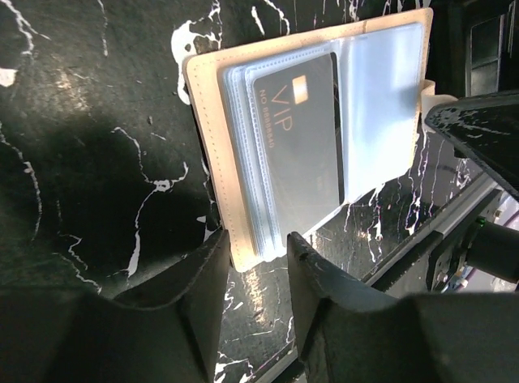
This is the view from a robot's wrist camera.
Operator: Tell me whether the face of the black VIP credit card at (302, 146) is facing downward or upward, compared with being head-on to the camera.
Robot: down
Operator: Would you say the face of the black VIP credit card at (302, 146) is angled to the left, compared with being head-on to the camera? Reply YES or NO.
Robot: NO
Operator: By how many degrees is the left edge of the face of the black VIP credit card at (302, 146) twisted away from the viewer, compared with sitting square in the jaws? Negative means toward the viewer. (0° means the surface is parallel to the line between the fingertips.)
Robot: -40
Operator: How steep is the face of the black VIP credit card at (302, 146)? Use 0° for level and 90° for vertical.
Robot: 2°
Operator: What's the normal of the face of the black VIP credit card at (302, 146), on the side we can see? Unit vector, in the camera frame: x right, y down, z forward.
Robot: [0.64, 0.25, -0.73]
